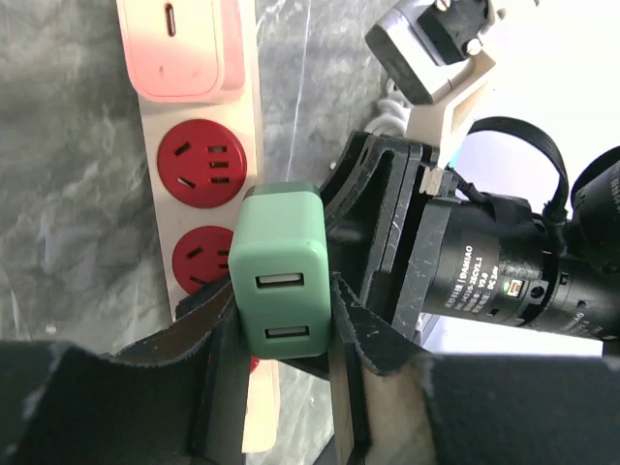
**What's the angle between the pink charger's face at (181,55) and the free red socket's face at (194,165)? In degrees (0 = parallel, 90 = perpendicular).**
5 degrees

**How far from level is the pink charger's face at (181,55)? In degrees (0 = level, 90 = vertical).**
57 degrees

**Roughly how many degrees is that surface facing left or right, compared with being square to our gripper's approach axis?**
1 degree left

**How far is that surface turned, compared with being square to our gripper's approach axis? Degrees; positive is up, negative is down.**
34

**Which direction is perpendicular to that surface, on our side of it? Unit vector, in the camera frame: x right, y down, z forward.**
x=-0.03, y=0.27, z=-0.96

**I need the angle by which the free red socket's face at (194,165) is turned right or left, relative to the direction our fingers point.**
1 degree left

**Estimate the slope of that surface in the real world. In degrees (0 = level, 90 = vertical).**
57 degrees

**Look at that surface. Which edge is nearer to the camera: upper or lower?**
Upper

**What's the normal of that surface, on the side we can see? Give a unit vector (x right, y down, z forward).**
x=-0.02, y=0.36, z=-0.93

